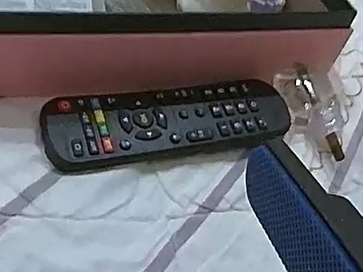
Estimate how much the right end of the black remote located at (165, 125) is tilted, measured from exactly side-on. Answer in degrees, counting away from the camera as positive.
27
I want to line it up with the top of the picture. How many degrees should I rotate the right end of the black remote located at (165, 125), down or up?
Turn it 8 degrees down.
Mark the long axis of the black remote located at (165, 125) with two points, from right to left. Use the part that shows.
(288, 105) and (40, 138)
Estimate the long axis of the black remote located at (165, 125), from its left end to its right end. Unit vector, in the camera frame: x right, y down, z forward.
(0.89, -0.12, 0.45)
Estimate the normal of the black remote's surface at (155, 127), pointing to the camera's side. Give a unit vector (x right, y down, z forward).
(0.32, -0.54, -0.78)
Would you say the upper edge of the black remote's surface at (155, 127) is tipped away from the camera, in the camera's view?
Yes.
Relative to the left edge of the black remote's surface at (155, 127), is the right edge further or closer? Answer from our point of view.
Further.
